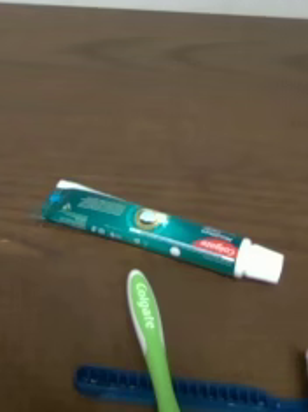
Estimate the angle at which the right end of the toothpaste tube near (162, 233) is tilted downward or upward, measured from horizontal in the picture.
17° down

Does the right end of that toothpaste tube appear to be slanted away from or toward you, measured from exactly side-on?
toward

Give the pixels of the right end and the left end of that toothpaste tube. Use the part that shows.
(281, 269) and (46, 198)

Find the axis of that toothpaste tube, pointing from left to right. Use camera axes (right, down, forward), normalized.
(0.92, 0.26, -0.28)

